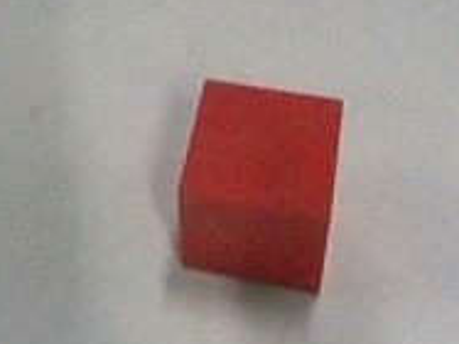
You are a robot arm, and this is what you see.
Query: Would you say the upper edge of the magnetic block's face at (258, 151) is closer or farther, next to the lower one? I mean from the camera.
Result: farther
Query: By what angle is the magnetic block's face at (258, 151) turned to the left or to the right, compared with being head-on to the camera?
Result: 2° right
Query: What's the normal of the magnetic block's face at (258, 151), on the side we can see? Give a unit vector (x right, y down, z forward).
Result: x=0.00, y=-0.54, z=-0.84
